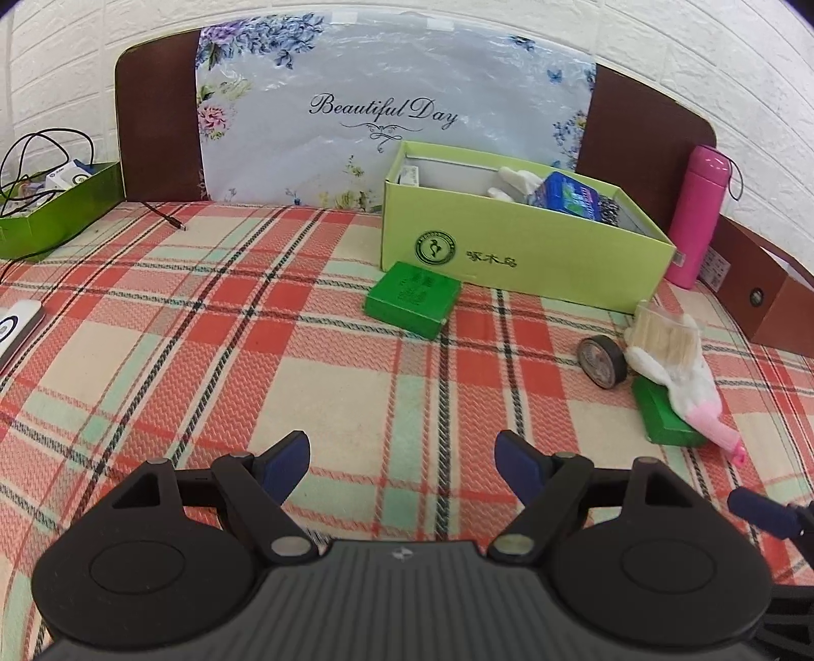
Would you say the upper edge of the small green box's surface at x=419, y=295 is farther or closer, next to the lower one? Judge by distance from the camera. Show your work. Normal (right, down, forward): x=0.09, y=-0.73, z=-0.67
Result: farther
